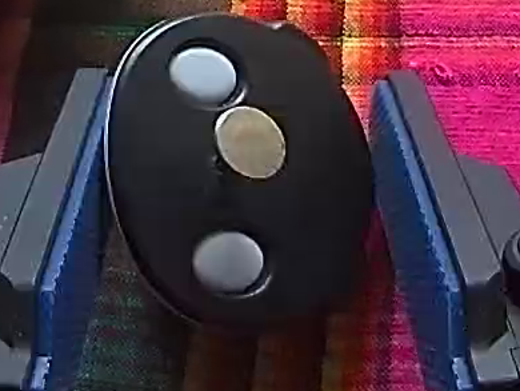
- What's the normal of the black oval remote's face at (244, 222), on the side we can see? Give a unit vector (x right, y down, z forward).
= x=0.21, y=-0.06, z=-0.98
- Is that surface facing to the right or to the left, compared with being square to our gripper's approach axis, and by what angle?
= 13 degrees right
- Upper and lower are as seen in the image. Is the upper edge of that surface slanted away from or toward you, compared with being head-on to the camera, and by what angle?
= 2 degrees away
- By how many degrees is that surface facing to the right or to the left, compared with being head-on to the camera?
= 11 degrees right
